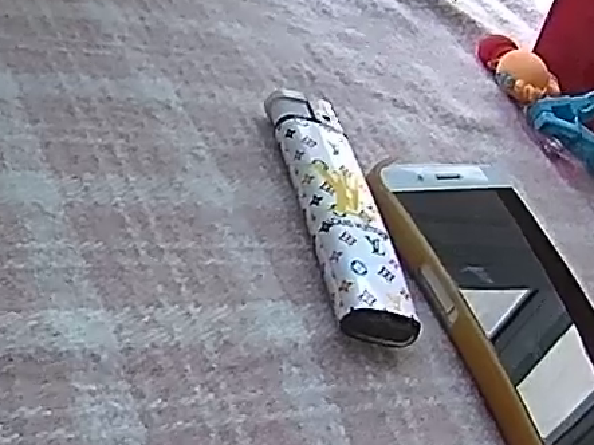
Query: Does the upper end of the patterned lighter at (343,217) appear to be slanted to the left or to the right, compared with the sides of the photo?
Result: Left.
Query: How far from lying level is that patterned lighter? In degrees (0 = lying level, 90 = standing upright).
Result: 0 degrees.
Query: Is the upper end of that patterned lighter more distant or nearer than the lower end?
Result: More distant.
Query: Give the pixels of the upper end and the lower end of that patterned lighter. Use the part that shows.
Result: (289,85) and (387,352)
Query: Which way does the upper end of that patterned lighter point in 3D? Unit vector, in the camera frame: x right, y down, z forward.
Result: (-0.22, -0.69, 0.69)
